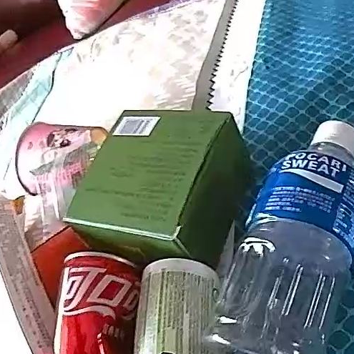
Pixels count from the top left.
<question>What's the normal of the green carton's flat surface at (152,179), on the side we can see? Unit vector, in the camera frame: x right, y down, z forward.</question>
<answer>[-0.44, -0.58, -0.68]</answer>
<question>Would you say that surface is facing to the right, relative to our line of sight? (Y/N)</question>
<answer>N</answer>
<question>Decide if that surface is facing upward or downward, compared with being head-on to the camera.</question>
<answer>upward</answer>
